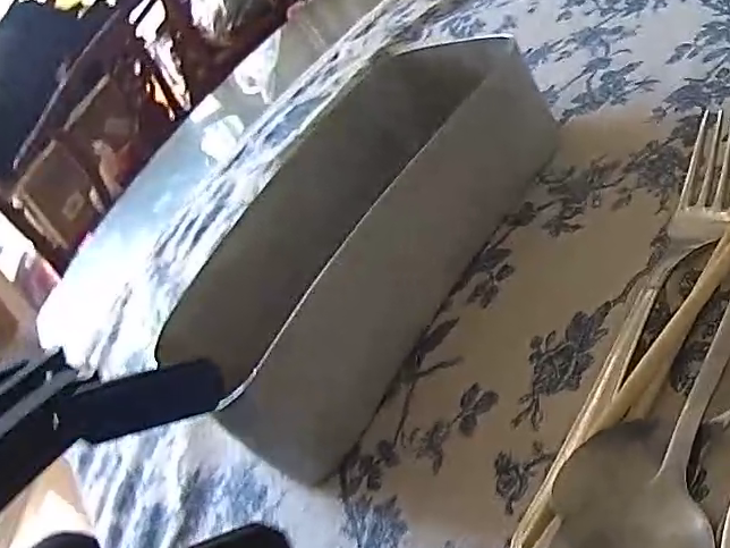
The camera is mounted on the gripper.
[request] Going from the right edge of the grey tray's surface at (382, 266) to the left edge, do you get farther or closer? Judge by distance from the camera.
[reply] Closer
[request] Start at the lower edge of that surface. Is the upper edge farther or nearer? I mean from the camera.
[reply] Nearer
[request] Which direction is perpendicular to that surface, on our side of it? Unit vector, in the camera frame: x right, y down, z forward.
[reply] [0.55, 0.13, -0.83]
